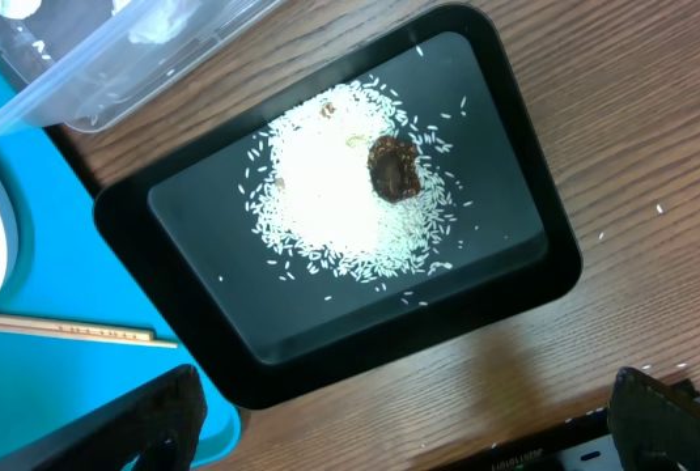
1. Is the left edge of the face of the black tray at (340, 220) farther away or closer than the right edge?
Farther away.
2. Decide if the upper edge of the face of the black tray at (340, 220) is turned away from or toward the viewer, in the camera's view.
Toward.
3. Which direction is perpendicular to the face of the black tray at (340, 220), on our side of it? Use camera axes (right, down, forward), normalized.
x=-0.16, y=0.35, z=-0.92
